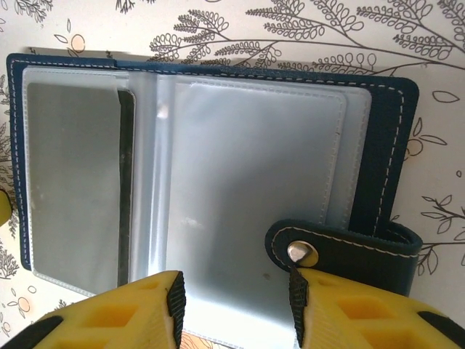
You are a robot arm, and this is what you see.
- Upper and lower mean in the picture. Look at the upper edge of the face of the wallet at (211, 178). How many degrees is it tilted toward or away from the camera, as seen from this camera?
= 12 deg toward the camera
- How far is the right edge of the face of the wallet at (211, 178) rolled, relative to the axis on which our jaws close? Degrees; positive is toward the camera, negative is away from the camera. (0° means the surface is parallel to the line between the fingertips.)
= 18
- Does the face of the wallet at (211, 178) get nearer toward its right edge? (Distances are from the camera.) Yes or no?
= yes
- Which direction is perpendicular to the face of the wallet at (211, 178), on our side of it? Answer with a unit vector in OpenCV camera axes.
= (-0.32, 0.19, -0.93)
